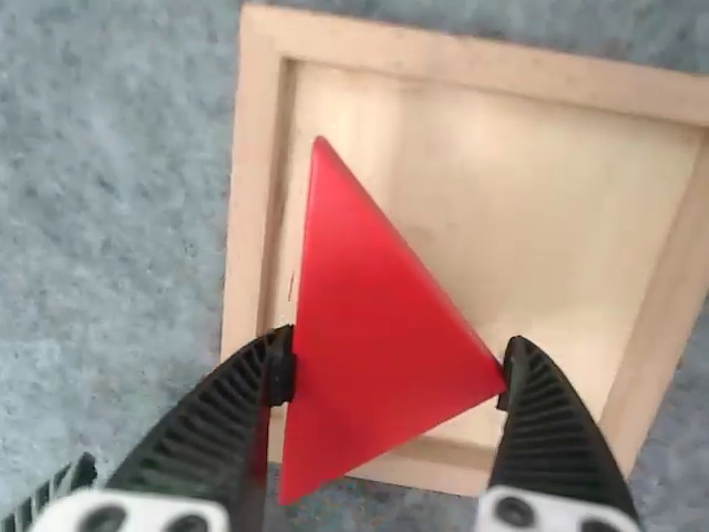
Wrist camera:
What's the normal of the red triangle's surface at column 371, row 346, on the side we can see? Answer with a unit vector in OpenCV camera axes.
x=-0.05, y=0.39, z=-0.92
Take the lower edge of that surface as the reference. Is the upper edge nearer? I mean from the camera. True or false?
true
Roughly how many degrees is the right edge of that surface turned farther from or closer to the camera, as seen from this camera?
closer to the camera by 2 deg
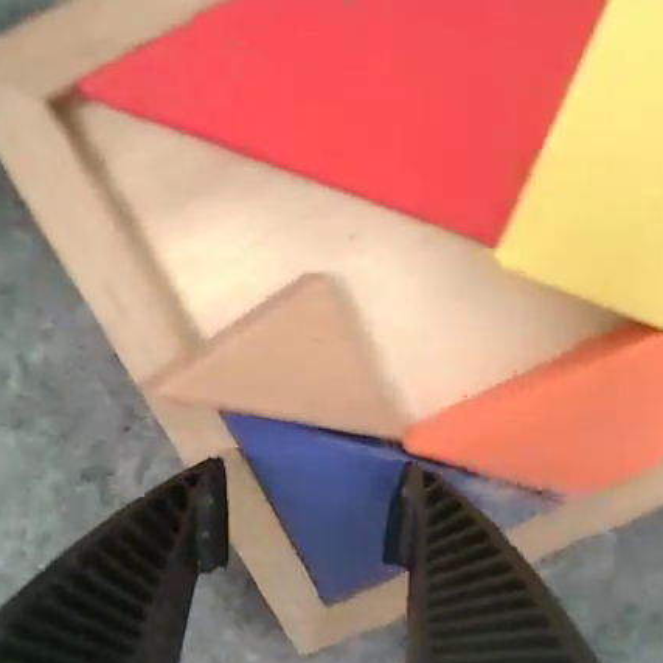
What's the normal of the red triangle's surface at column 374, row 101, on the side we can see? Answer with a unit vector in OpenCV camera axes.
x=0.14, y=0.29, z=-0.95
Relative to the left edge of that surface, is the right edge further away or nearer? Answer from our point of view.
further away
